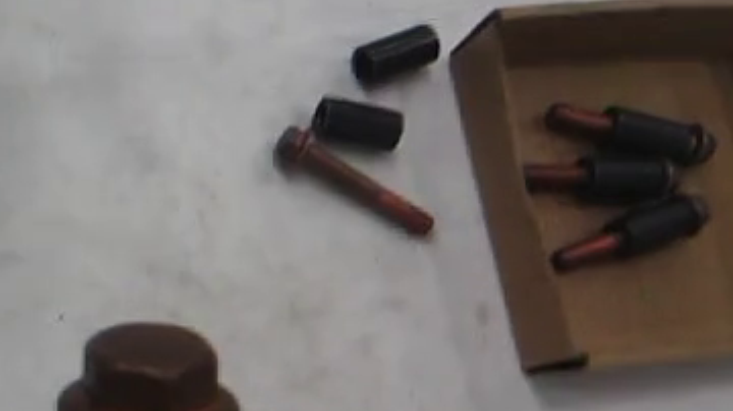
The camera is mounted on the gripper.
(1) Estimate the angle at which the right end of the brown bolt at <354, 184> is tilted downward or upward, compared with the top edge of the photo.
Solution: 31 deg down.
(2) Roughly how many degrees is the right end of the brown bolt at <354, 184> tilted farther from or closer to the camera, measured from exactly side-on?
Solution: 16 deg farther.
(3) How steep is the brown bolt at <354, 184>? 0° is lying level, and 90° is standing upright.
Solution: 5 deg.
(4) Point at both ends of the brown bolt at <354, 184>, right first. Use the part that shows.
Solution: <432, 230> and <279, 138>
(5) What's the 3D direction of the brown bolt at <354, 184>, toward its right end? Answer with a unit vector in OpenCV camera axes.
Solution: (0.82, 0.50, 0.29)
